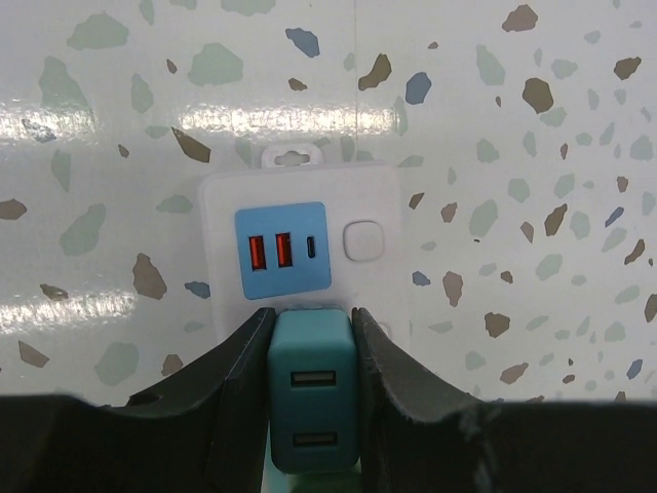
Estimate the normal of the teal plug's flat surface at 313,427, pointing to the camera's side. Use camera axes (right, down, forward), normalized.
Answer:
(0.10, 0.17, -0.98)
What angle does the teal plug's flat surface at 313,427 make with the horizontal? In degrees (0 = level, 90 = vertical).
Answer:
11°.
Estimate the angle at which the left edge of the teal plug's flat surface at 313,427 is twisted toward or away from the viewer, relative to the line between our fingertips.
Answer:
Toward the viewer by 6°.
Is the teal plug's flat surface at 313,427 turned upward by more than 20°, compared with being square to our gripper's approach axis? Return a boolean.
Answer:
True
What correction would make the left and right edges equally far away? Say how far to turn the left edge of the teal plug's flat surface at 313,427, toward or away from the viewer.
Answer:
Turn it away from the viewer by 5°.
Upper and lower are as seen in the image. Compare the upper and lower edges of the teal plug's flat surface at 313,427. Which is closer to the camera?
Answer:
The upper edge.
